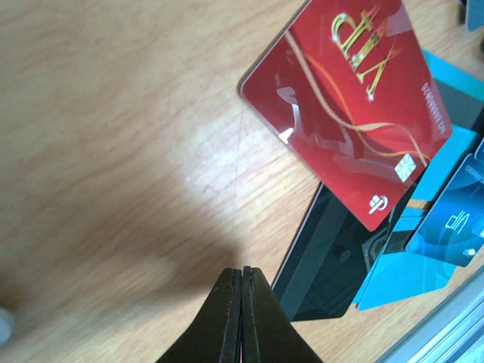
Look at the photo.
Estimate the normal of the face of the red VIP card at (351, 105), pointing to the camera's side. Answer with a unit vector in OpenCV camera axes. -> [0.43, 0.38, -0.82]
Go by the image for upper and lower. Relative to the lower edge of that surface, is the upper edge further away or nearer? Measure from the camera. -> Nearer.
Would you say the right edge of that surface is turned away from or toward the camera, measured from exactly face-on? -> Away from the camera.
